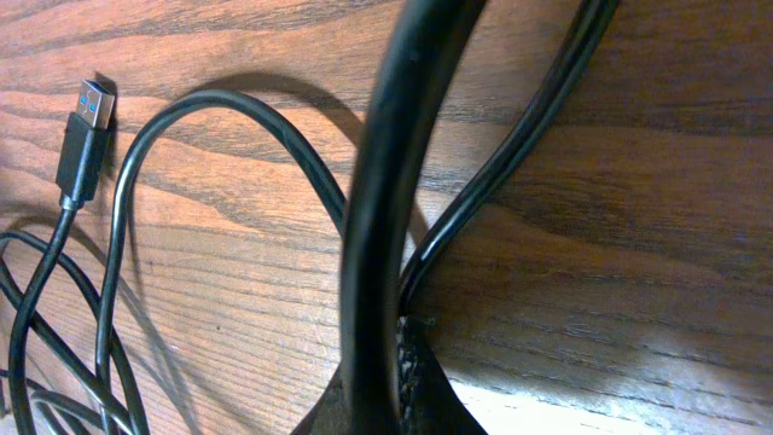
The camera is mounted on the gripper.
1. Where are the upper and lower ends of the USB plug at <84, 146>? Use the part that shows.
<99, 83> and <70, 209>
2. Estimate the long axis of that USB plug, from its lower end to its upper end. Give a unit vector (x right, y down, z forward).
(0.49, -0.79, -0.37)
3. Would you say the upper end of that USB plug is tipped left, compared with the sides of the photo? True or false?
false
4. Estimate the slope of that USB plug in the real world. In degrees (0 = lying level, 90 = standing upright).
7°
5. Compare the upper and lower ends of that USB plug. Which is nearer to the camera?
upper
